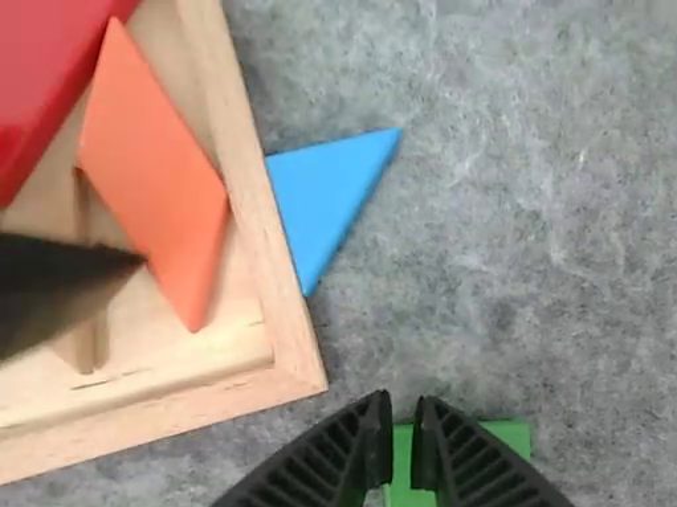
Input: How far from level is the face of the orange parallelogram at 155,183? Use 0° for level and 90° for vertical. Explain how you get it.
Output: Normal (right, down, forward): (0.04, -0.07, -1.00)
Up: (-0.04, -0.12, -0.99)
Result: 6 deg
